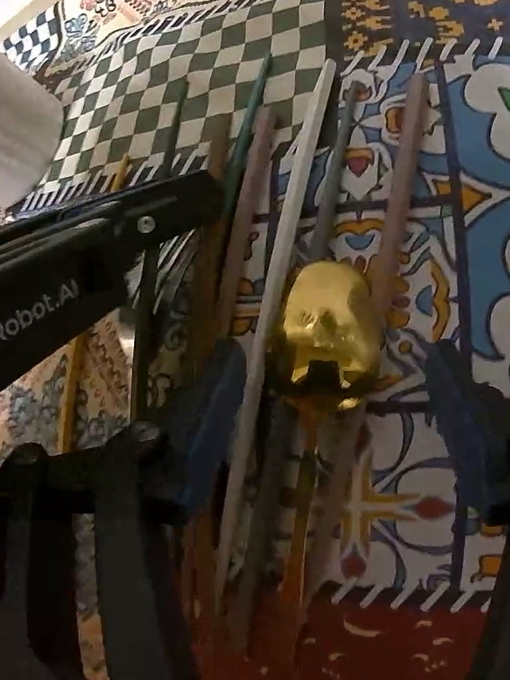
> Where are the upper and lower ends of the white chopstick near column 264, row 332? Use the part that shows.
column 328, row 59 and column 216, row 604
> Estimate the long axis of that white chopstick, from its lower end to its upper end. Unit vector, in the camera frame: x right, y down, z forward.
[0.21, -0.98, -0.03]
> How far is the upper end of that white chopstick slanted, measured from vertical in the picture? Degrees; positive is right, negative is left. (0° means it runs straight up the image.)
12
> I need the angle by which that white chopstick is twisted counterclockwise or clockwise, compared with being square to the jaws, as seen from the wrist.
12° clockwise
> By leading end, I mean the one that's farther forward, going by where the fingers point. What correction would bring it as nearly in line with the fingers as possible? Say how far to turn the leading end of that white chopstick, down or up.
turn it 62° down
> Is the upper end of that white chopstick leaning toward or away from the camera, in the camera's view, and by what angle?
1° toward the camera
